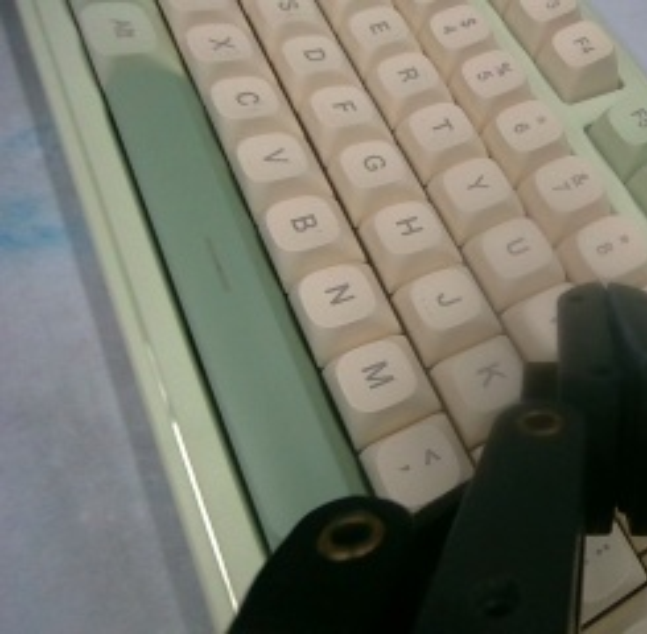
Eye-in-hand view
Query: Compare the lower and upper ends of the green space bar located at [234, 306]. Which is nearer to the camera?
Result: Lower
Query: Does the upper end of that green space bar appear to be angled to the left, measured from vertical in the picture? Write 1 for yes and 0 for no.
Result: 1
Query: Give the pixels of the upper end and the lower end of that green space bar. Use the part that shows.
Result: [132, 57] and [323, 520]
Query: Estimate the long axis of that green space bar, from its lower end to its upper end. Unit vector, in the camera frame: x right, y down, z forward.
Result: x=-0.35, y=-0.80, z=0.48
